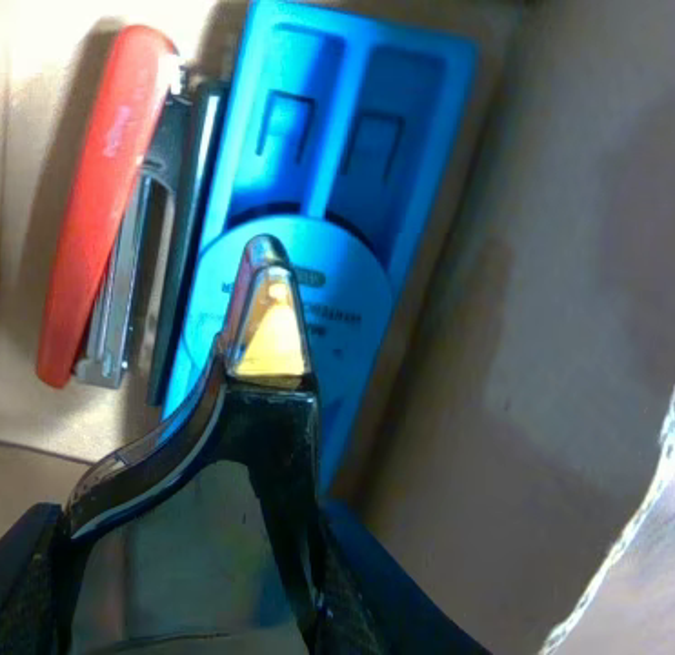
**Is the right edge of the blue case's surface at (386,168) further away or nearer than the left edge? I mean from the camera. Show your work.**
Normal (right, down, forward): (0.12, 0.23, -0.96)
Result: Further away

